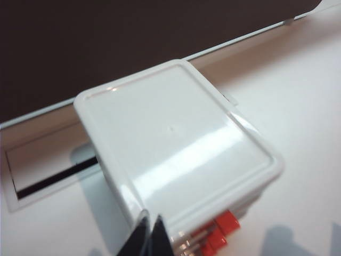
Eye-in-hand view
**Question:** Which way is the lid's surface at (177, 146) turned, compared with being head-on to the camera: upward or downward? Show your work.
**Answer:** Normal (right, down, forward): [0.03, -0.60, -0.80]
Result: Up

